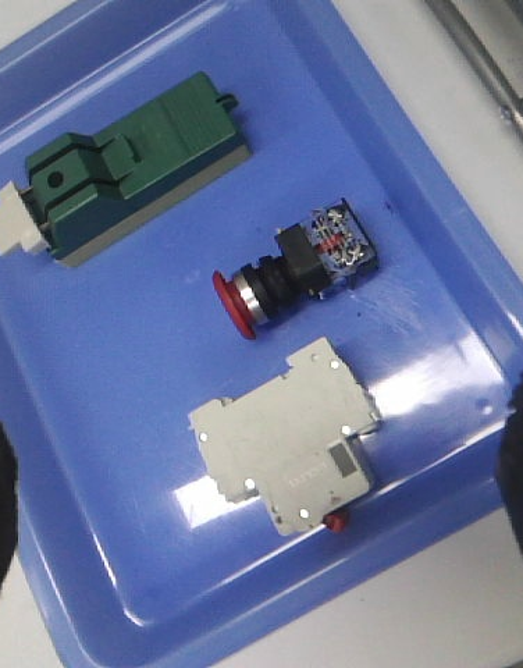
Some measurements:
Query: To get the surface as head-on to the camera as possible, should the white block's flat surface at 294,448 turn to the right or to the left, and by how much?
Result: turn it 10 deg to the right
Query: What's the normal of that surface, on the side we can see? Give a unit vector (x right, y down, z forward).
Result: x=-0.23, y=-0.13, z=-0.97
